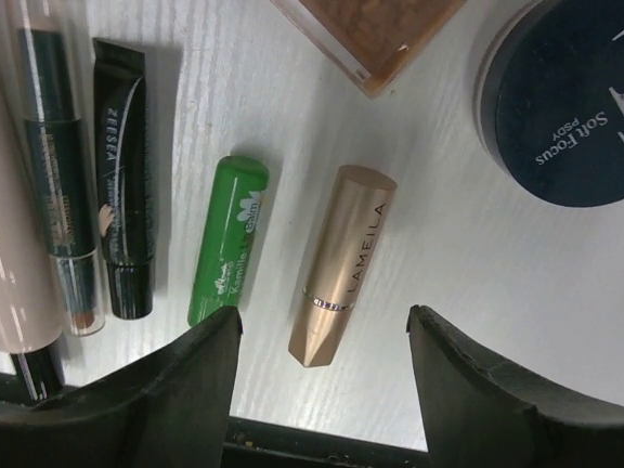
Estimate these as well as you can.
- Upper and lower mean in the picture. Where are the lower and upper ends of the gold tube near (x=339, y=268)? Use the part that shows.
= (x=309, y=367) and (x=370, y=169)
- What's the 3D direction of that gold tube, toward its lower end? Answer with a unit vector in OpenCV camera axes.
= [-0.23, 0.88, 0.40]
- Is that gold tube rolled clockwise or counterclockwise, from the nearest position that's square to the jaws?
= Clockwise
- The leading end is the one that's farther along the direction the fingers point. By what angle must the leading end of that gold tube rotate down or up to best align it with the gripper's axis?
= Turn it down by 67°
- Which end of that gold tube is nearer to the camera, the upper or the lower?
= The upper end
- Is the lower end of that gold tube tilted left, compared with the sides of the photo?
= Yep
